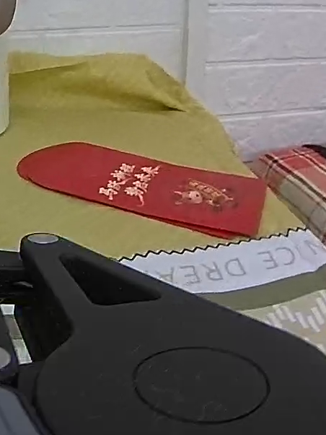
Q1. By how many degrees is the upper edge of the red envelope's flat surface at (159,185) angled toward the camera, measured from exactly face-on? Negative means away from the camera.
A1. -62

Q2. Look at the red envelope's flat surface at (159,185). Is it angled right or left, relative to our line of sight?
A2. right

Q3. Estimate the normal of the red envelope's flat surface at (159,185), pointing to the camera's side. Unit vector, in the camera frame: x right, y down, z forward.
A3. [0.12, -0.85, -0.51]

